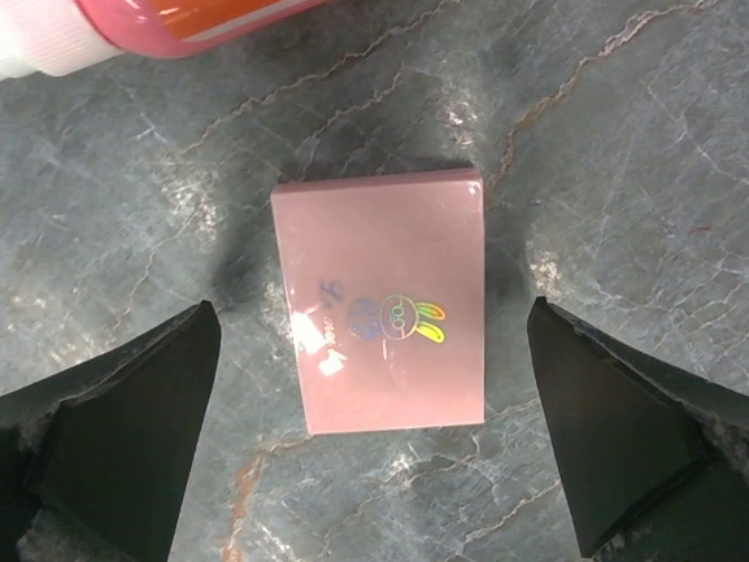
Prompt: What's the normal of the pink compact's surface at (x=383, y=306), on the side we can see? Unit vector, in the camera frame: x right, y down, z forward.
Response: [0.00, 0.42, -0.91]

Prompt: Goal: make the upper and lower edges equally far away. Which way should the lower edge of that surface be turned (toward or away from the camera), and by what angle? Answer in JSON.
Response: {"turn": "toward", "degrees": 28}

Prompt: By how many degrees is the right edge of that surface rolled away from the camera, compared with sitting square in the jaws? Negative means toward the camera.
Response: 1

